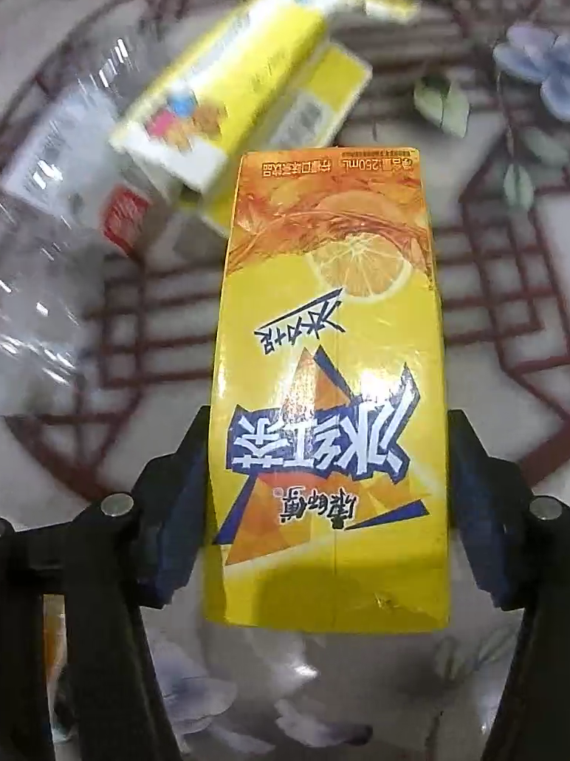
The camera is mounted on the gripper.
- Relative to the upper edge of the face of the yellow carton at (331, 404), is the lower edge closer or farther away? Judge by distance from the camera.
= Closer.
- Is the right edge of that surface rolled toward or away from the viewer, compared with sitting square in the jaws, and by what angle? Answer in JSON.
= {"direction": "toward", "degrees": 5}
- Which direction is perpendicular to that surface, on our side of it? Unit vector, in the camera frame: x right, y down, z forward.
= x=-0.18, y=-0.22, z=-0.96
